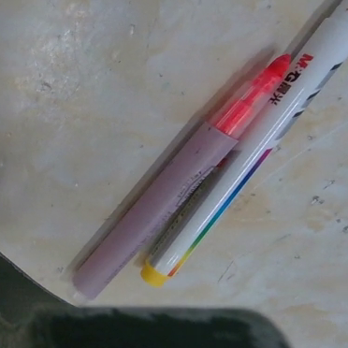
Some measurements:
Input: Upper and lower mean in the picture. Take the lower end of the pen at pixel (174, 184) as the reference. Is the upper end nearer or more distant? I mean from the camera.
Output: Nearer.
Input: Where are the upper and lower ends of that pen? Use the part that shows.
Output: (288, 56) and (79, 291)
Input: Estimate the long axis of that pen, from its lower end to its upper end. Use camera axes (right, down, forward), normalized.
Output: [0.60, -0.78, -0.18]
